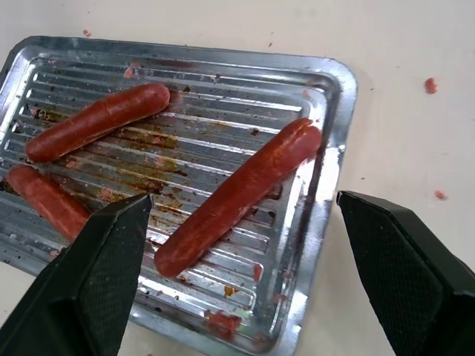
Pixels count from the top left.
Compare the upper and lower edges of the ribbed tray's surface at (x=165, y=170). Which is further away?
Upper

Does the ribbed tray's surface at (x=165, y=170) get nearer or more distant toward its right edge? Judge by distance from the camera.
Nearer

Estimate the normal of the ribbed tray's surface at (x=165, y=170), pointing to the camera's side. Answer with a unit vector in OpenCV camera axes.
x=-0.28, y=-0.24, z=-0.93

